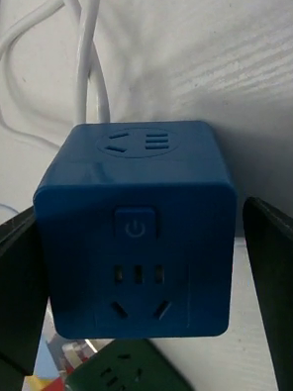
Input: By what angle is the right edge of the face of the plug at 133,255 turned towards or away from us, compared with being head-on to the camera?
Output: Towards us by 5 degrees
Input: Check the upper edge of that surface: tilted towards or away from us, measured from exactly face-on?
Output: Towards us
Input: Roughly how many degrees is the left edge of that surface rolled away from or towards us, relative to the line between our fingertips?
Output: Away from us by 1 degree
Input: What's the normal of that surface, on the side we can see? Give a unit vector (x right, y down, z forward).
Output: x=-0.04, y=0.44, z=-0.90
